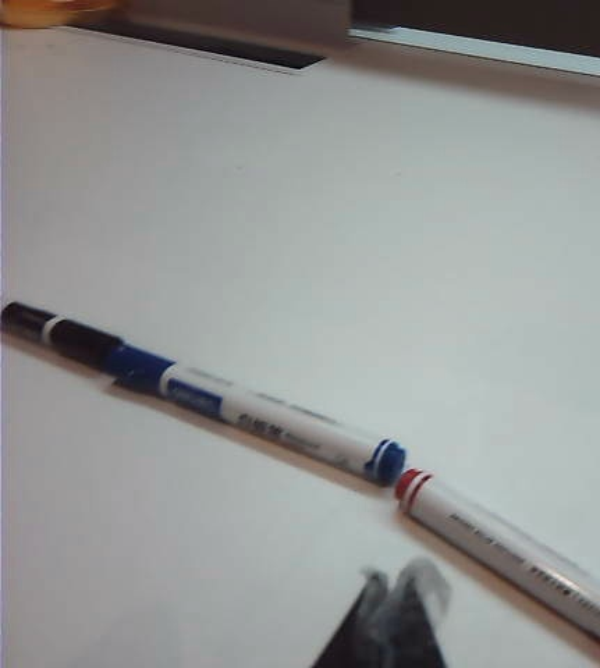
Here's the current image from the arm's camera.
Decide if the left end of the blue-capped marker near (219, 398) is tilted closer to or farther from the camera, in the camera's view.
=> Farther.
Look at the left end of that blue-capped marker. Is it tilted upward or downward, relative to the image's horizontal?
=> Up.
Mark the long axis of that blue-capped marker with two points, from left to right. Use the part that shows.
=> (1, 313) and (401, 469)
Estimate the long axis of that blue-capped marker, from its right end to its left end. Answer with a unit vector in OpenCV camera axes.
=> [-0.81, -0.28, 0.52]
